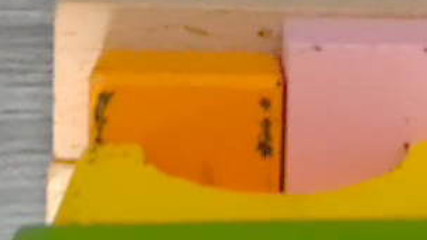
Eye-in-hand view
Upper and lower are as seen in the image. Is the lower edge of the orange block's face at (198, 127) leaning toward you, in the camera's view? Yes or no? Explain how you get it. Normal (right, down, forward): [-0.01, 0.24, -0.97]
Result: no
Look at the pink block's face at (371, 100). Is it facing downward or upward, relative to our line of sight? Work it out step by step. Normal (right, down, forward): [-0.05, 0.25, -0.97]
Result: downward
